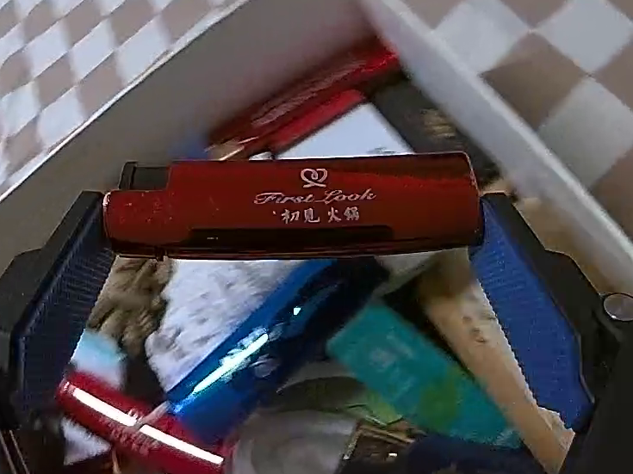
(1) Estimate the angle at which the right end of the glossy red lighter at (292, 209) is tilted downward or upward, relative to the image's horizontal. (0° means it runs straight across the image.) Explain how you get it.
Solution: Ends: right (480, 198); left (103, 207)
Result: upward by 1°
